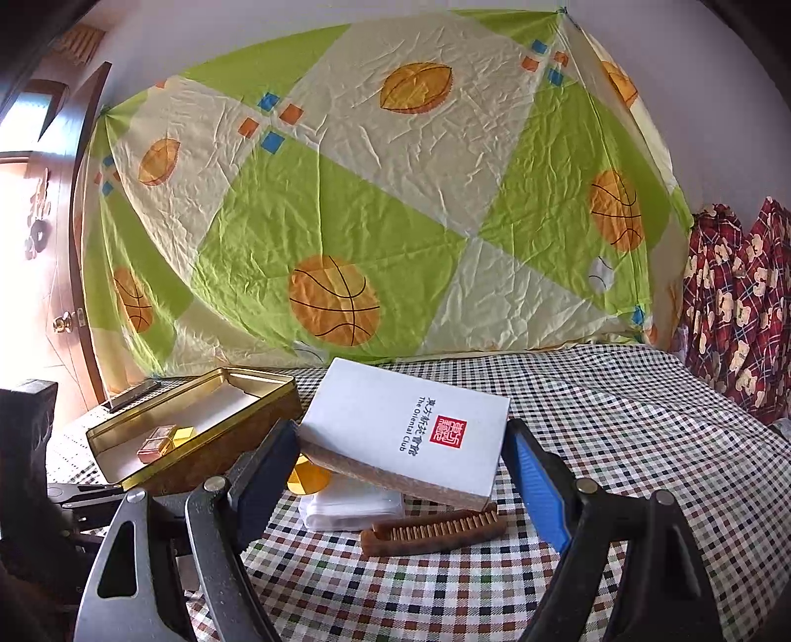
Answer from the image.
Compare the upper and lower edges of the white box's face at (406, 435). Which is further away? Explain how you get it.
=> Normal (right, down, forward): [-0.12, -0.69, -0.71]
Result: The upper edge.
